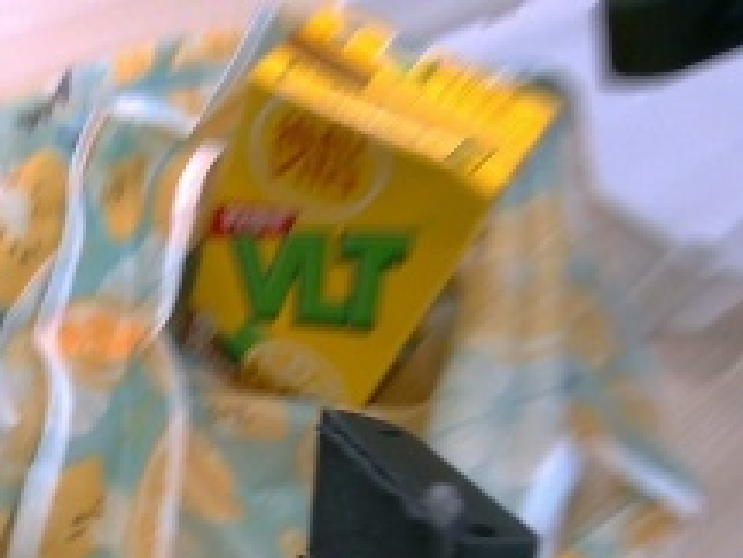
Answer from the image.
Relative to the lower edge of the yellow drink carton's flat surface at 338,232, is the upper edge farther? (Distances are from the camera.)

Nope

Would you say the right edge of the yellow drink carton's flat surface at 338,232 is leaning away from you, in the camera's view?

Nope

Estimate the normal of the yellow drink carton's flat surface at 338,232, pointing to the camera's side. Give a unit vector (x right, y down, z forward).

(-0.33, 0.52, -0.79)

